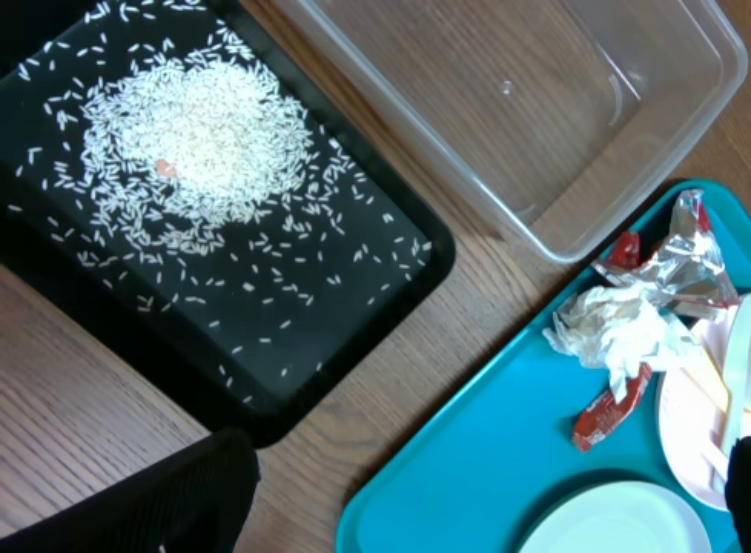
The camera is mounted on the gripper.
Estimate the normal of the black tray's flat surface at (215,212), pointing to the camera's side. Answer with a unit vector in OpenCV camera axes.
[0.04, 0.06, -1.00]
